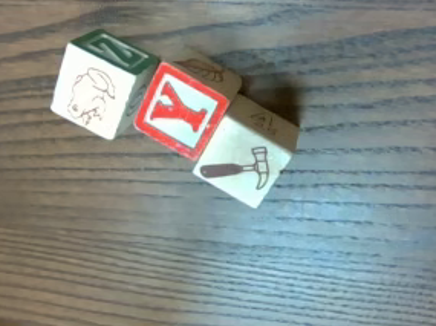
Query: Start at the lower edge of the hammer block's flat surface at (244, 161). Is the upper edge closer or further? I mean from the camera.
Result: closer
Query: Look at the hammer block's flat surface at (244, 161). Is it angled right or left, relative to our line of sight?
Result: left
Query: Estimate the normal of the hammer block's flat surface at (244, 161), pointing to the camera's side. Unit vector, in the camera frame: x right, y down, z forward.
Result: x=-0.21, y=0.38, z=-0.90
